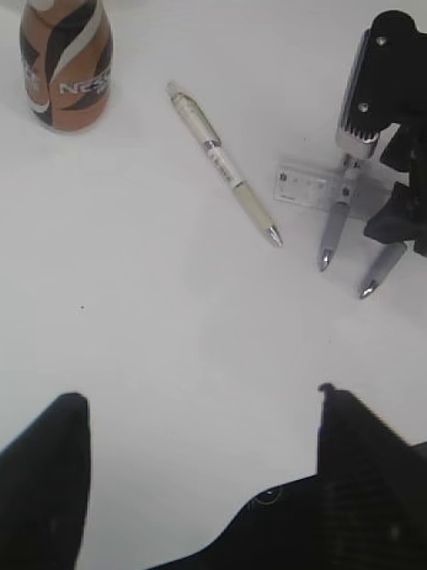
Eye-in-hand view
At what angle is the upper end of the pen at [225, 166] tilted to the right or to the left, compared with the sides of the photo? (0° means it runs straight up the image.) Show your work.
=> Ends: upper [169, 82]; lower [279, 246]
Result: to the left by 34°
